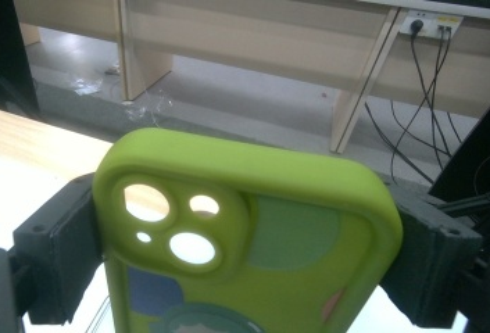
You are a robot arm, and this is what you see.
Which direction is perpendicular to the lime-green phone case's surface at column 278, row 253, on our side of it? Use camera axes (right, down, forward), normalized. x=-0.03, y=0.41, z=-0.91
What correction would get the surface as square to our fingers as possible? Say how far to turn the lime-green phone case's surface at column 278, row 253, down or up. Turn it up by 7 deg
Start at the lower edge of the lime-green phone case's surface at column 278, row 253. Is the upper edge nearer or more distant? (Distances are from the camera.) Nearer
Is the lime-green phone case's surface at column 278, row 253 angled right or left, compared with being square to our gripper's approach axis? Left
